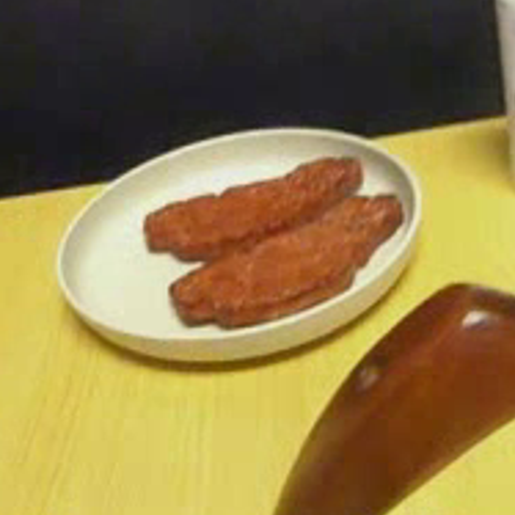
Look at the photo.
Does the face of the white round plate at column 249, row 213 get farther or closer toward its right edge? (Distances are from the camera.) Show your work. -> Normal (right, down, forward): [-0.29, -0.76, -0.58]
Result: Closer
